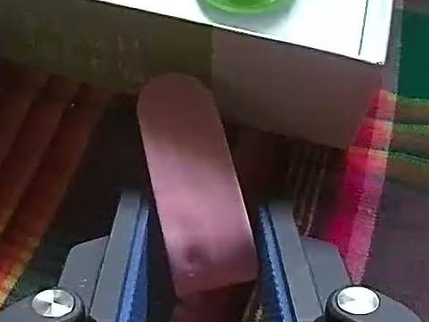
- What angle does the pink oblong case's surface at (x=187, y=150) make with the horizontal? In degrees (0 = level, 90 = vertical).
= 2 degrees
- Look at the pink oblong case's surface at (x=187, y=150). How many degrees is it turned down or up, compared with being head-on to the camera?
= Up by 28 degrees
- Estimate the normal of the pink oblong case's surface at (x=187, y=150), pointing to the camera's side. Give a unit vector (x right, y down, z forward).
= [-0.01, -0.45, -0.89]
